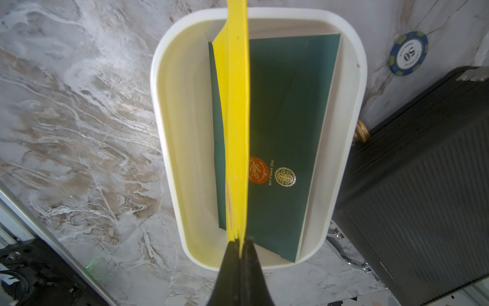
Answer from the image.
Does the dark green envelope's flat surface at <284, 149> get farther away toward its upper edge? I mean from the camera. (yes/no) No.
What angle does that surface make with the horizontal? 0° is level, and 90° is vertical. 25°.
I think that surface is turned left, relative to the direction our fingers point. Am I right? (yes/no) Yes.
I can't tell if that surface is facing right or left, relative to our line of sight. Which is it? Left.
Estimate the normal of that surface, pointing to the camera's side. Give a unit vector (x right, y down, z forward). (-0.35, 0.40, -0.85)
